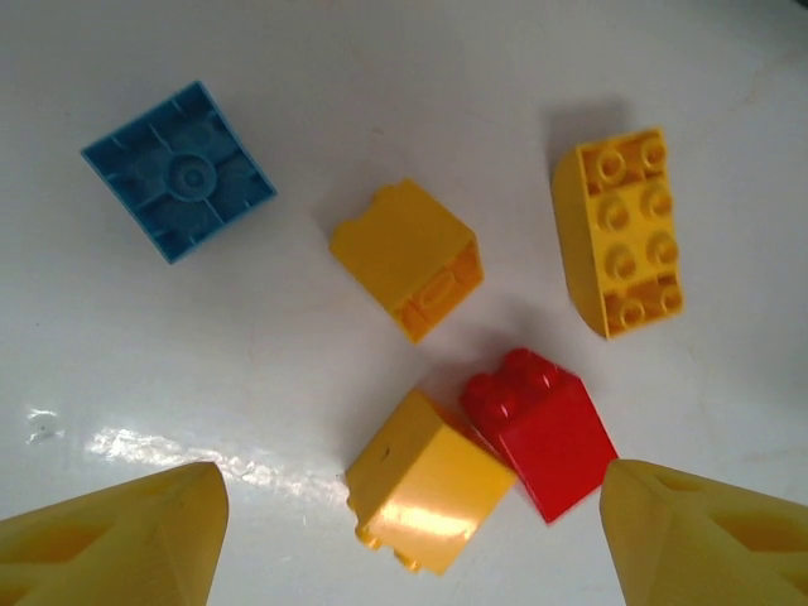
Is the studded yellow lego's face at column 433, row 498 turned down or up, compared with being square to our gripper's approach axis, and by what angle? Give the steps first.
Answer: Normal (right, down, forward): x=0.25, y=0.17, z=-0.95
Fingers: x=0.01, y=-0.43, z=0.90
Result: 15° up
